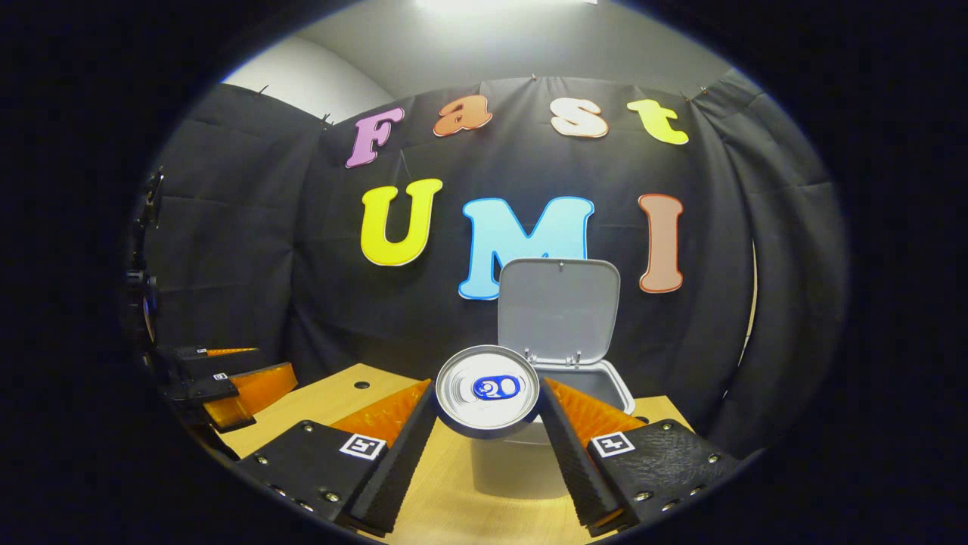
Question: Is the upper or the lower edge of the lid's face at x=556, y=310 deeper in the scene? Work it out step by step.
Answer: Normal (right, down, forward): (-0.29, 0.14, -0.95)
Result: lower

